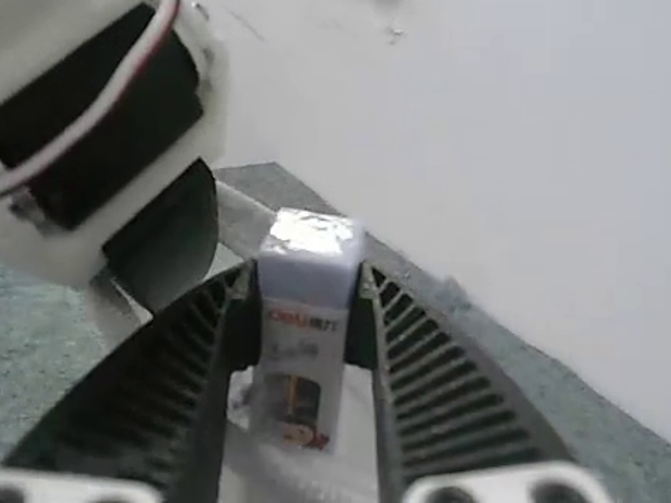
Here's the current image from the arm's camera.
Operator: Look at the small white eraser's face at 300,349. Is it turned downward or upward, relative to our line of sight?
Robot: Down.
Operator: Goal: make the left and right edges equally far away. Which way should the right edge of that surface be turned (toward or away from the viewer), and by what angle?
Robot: Turn it away from the viewer by 7 deg.
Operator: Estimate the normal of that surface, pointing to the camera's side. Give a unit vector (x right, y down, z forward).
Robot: [-0.06, 0.46, -0.88]
